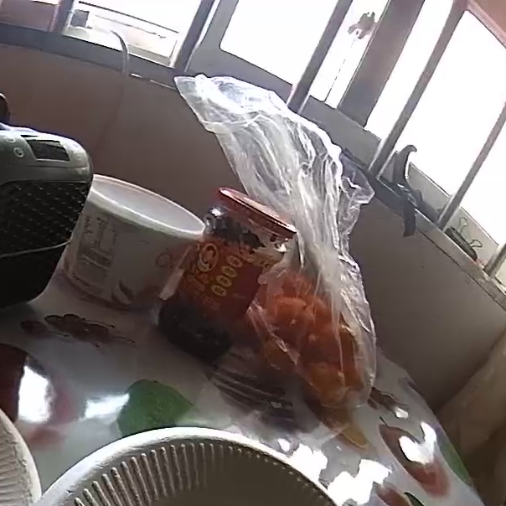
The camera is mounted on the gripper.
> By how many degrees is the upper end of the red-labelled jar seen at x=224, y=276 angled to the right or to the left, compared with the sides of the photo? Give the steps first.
Ends: upper x=259, y=202; lower x=186, y=351
Result: Right by 26 deg.
